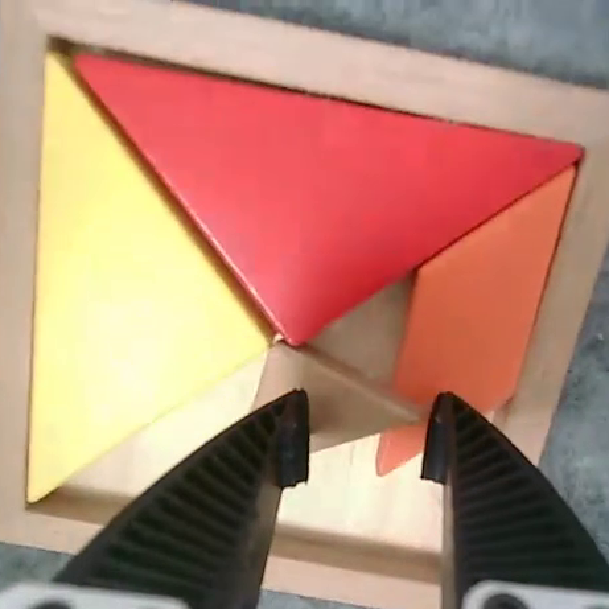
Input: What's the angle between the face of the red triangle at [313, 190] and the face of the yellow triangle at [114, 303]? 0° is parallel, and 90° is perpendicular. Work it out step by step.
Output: Normal (right, down, forward): x=-0.11, y=0.24, z=-0.97
Other normal: x=-0.14, y=0.24, z=-0.96
Result: 2 deg
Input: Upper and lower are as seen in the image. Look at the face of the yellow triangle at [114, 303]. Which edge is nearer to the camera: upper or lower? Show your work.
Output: Normal (right, down, forward): x=-0.14, y=0.24, z=-0.96
Result: Upper
